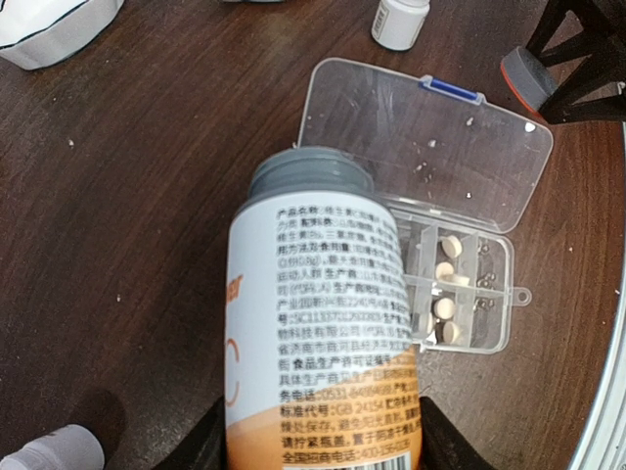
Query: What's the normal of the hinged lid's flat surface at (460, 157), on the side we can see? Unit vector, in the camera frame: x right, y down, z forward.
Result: [-0.09, 0.59, -0.80]
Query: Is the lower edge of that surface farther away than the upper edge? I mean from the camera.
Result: Yep.
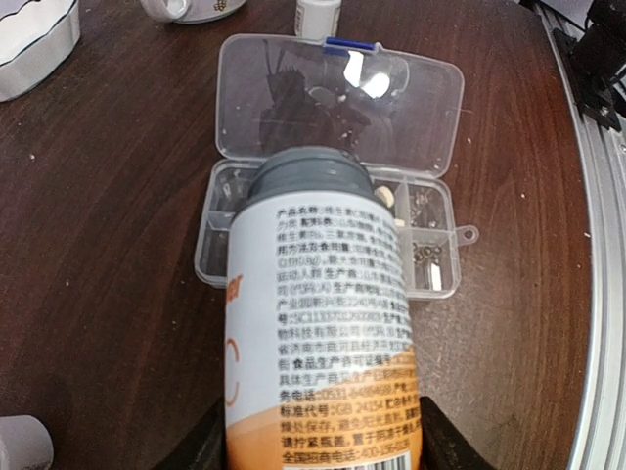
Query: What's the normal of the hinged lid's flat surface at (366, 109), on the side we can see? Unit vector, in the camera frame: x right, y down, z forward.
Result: [0.01, 0.48, -0.88]
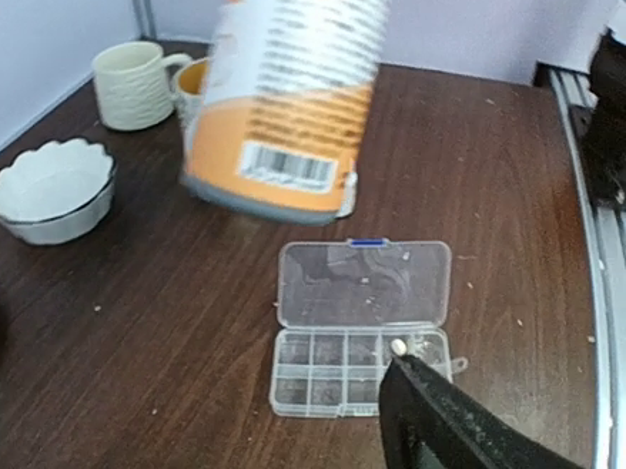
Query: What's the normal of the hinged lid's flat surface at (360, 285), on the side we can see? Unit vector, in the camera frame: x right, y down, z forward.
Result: [0.02, 0.19, -0.98]
